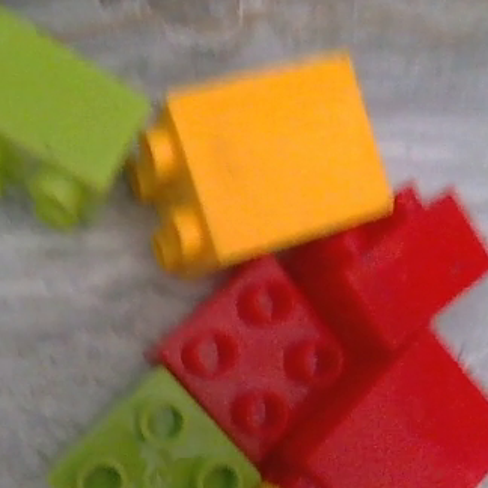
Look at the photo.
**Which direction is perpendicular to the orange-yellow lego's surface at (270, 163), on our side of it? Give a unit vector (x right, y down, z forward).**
[0.32, -0.19, -0.93]

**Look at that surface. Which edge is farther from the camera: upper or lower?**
The upper edge.

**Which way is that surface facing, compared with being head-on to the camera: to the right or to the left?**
To the right.

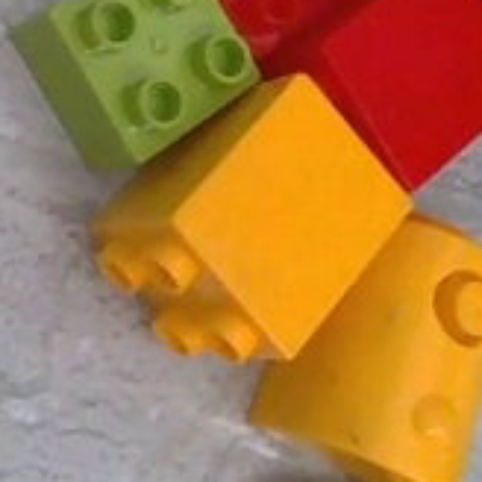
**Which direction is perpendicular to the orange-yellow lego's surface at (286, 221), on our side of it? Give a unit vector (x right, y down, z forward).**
[0.53, -0.05, -0.85]

